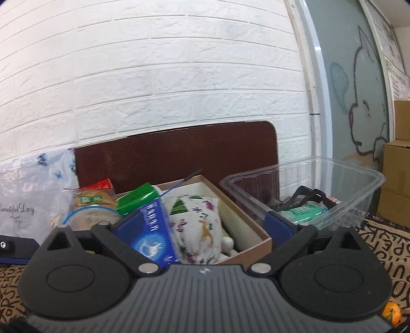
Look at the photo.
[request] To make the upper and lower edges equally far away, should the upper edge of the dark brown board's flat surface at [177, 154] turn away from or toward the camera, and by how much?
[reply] Turn it 4 degrees away from the camera
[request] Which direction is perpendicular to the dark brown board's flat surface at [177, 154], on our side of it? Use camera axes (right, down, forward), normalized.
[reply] [0.27, 0.13, -0.95]
